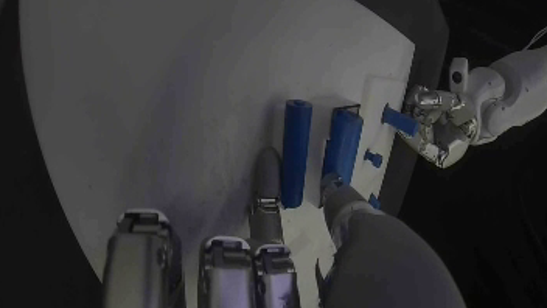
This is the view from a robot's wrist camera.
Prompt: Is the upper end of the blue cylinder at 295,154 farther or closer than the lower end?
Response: Closer

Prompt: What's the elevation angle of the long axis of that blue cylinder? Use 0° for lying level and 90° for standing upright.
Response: 3 degrees

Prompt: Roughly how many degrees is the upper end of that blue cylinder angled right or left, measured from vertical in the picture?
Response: Right by 5 degrees

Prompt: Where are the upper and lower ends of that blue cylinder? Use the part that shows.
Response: 299,100 and 290,208

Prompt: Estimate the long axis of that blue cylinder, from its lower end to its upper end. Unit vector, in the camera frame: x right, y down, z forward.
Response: x=0.05, y=-0.95, z=-0.31

